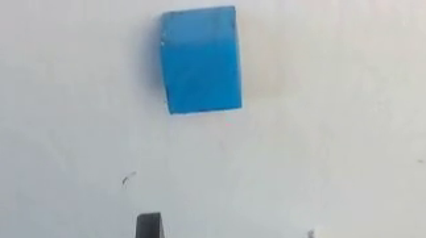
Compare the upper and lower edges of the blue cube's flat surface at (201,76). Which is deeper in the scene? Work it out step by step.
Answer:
Normal (right, down, forward): x=-0.06, y=0.49, z=-0.87
Result: lower
